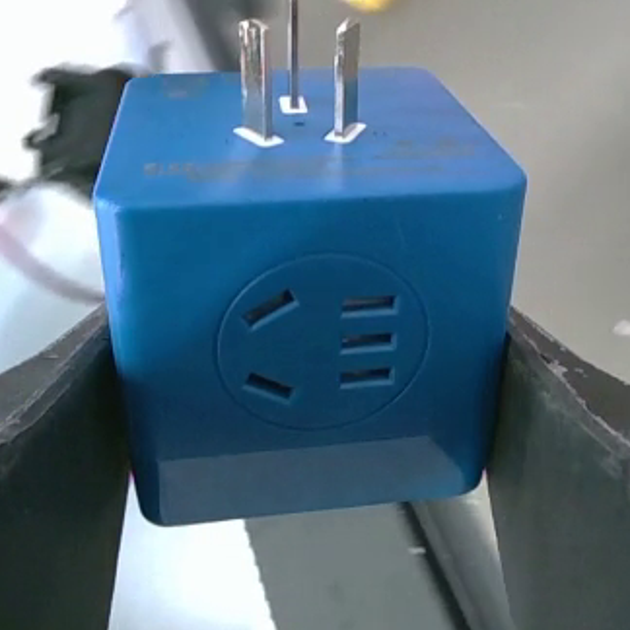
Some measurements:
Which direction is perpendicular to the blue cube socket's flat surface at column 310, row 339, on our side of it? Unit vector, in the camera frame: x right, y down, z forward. x=0.12, y=0.54, z=-0.83
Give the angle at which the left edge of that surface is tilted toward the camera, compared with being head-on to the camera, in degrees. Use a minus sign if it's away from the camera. 8
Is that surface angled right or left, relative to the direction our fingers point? right
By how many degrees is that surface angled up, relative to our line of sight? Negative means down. -35
